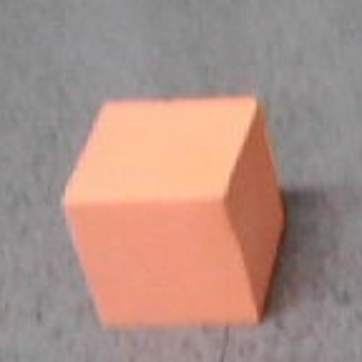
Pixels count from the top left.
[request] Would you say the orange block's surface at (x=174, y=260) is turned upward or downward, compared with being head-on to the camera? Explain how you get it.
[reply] Normal (right, down, forward): [-0.19, 0.64, -0.75]
Result: down
